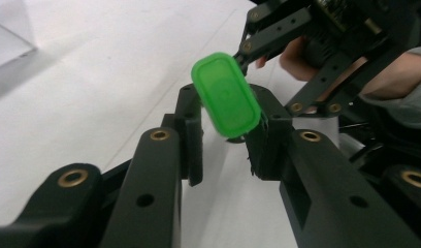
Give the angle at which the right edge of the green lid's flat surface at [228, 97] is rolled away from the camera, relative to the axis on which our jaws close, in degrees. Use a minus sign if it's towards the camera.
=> -5
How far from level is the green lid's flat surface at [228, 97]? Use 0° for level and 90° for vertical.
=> 44°
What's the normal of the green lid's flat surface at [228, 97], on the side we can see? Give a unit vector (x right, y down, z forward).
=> (-0.07, 0.00, -1.00)
